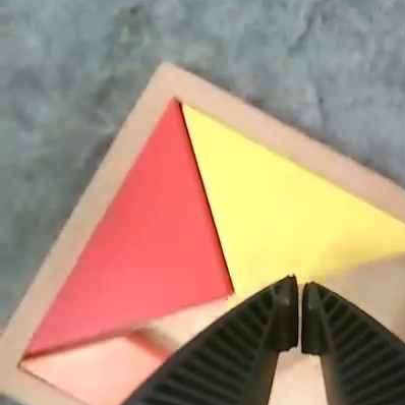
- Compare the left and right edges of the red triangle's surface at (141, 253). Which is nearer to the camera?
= Right.
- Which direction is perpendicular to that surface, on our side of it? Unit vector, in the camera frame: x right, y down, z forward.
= [-0.25, -0.08, -0.96]
